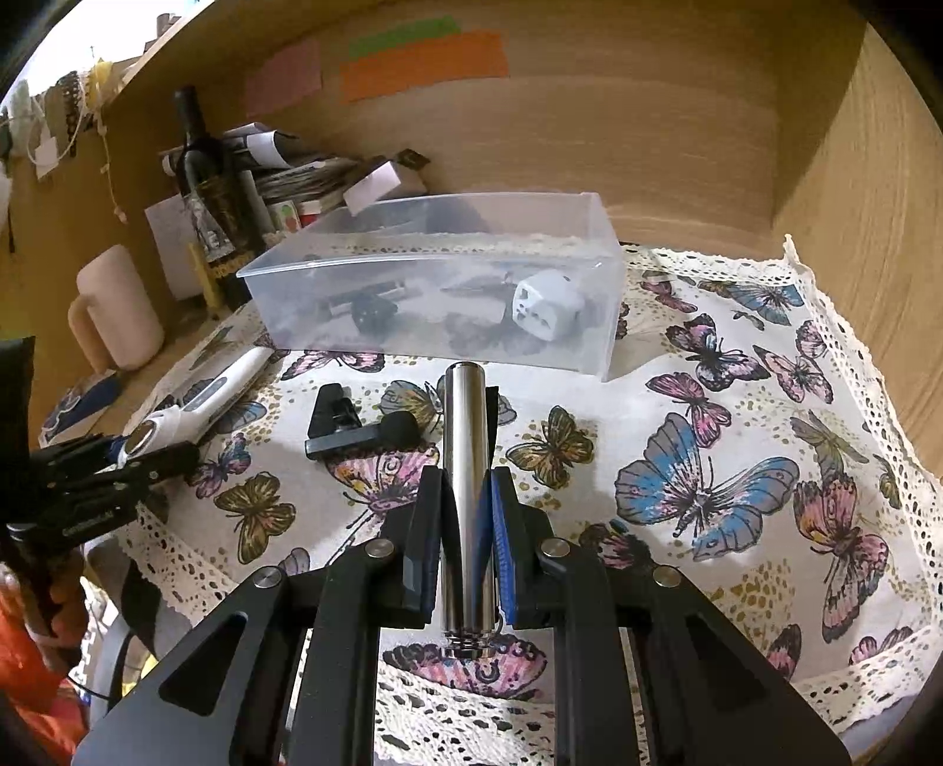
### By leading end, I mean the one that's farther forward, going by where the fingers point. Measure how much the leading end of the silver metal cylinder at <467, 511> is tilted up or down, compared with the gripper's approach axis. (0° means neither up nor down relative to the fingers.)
up by 40 deg

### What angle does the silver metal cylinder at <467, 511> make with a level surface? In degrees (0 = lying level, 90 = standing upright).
11 deg

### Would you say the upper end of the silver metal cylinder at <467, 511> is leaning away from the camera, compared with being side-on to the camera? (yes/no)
yes

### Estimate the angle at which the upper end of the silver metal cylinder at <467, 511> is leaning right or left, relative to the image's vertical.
0 deg

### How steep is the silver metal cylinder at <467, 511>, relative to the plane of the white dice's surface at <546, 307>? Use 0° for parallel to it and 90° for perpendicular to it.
73 deg

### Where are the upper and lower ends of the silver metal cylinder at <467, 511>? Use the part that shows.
<467, 362> and <467, 658>

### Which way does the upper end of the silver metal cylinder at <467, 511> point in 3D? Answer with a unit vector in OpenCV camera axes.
[-0.01, -0.80, 0.60]

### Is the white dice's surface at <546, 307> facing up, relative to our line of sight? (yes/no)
no

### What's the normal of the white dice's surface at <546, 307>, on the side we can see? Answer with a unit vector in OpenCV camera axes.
[-0.24, 0.69, -0.69]

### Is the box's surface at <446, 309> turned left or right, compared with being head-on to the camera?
left

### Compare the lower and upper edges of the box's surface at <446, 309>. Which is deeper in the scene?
the lower edge

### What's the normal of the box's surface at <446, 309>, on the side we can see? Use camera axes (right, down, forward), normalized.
[-0.22, 0.69, -0.69]

